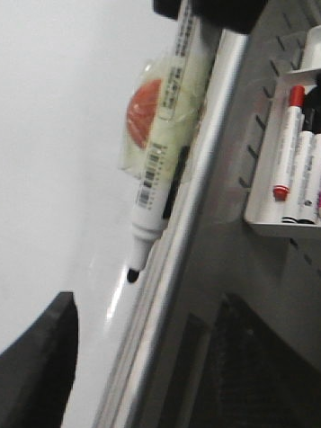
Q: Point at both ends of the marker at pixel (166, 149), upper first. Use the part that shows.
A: (204, 4) and (132, 282)
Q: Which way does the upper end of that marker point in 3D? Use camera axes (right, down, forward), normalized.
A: x=0.25, y=-0.93, z=-0.28
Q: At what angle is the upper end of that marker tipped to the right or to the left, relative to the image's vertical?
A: Right by 15°.
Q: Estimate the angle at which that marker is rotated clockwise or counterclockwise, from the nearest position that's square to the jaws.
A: CW by 11°.
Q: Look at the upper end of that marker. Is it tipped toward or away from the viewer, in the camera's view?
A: Toward.
